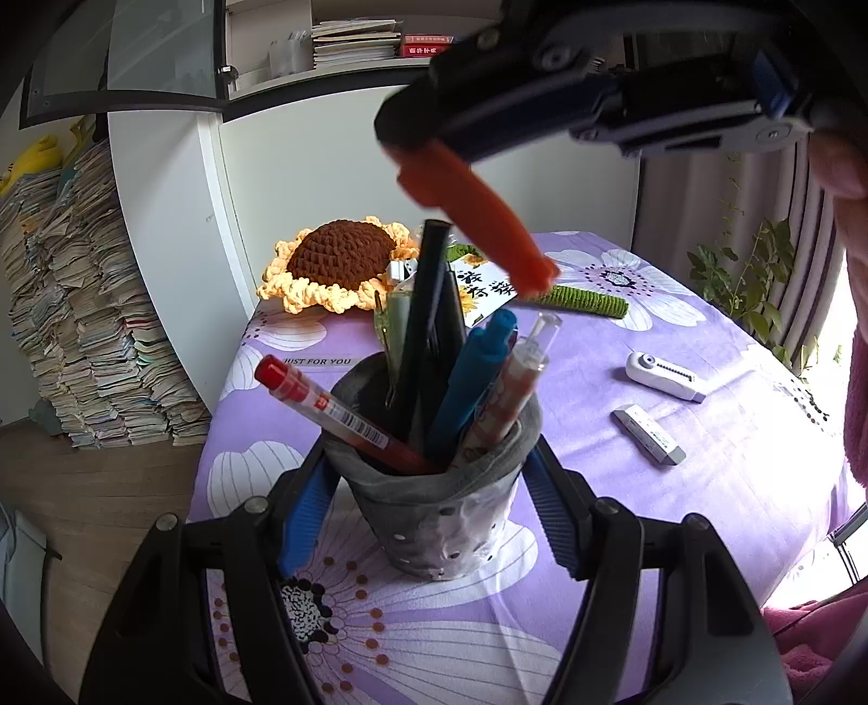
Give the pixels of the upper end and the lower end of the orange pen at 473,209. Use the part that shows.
393,135 and 548,291
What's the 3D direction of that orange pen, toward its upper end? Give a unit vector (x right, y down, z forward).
x=-0.63, y=-0.77, z=0.07
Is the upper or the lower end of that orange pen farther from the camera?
the upper end
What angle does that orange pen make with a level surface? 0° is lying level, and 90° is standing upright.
37 degrees
